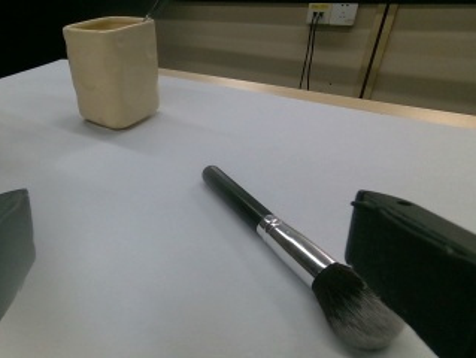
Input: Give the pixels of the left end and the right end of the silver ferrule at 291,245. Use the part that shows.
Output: 262,219 and 322,274
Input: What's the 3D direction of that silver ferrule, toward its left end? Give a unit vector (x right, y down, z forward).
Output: (-0.55, -0.46, 0.70)
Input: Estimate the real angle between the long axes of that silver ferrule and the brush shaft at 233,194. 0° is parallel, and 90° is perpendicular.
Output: 2°
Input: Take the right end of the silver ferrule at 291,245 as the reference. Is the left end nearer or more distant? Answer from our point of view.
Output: More distant
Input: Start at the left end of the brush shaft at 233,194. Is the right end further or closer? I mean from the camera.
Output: Closer
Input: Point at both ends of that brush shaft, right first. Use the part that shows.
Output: 263,221 and 205,168
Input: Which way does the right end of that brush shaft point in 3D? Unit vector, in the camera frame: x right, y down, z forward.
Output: (0.56, 0.48, -0.67)
